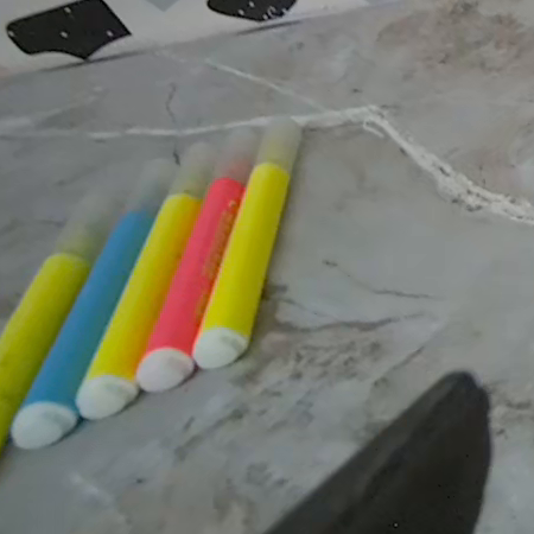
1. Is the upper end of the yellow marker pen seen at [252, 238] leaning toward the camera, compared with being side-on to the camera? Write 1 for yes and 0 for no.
0
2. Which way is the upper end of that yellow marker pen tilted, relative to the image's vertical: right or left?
Right
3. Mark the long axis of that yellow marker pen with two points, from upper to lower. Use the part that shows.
[286, 120] and [215, 368]
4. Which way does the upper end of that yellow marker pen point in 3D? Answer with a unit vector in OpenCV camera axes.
[0.09, -0.65, 0.76]
